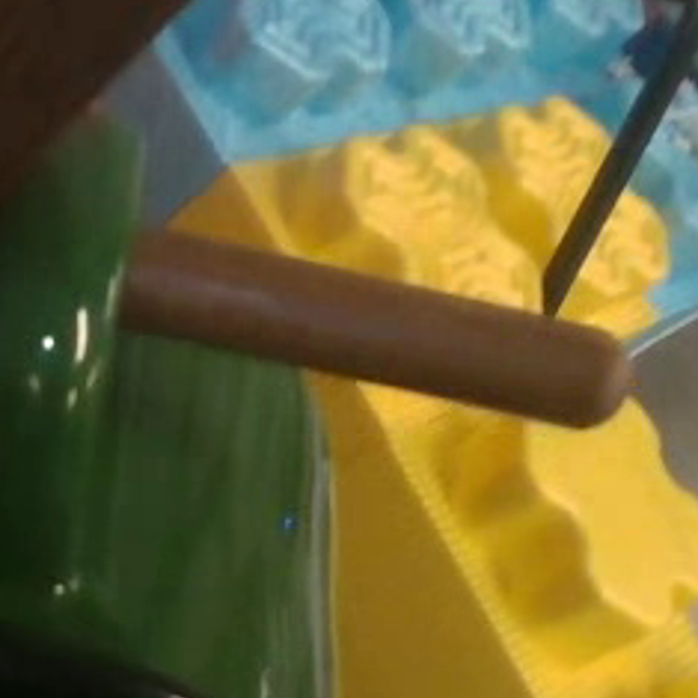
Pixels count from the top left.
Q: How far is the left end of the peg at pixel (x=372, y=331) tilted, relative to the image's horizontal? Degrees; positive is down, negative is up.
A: -12
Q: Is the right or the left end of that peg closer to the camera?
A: The left end
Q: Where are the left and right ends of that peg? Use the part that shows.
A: (x=129, y=276) and (x=627, y=387)
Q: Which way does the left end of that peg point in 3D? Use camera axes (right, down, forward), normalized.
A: x=-0.96, y=-0.23, z=-0.14
